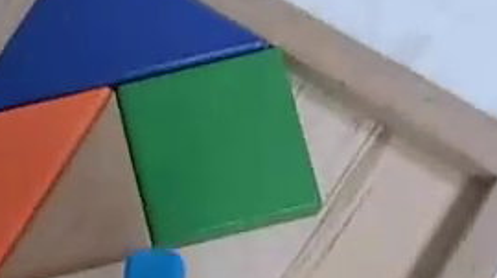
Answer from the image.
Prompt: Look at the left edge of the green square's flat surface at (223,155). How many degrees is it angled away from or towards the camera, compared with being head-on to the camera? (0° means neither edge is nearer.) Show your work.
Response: Normal (right, down, forward): x=0.04, y=-0.30, z=-0.95
Result: 1 degree towards

